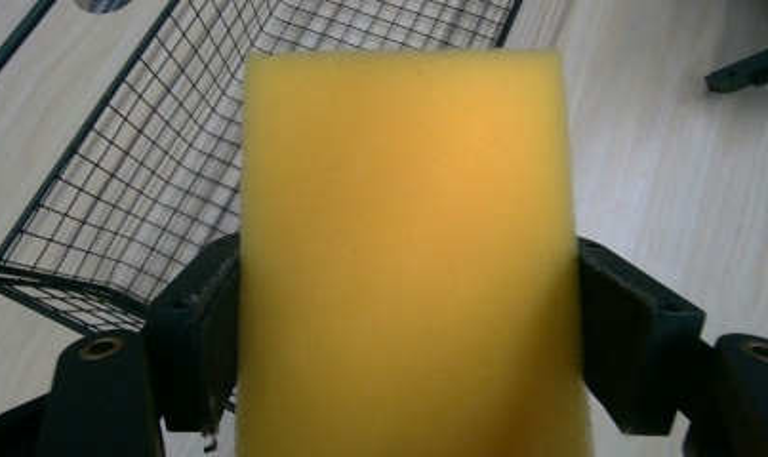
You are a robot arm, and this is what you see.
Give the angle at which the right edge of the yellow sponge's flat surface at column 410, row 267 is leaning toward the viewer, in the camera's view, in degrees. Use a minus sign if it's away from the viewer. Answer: -7
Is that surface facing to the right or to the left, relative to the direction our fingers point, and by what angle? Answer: 1° to the right
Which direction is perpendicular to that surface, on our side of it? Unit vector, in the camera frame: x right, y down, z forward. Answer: [0.06, -0.09, -0.99]
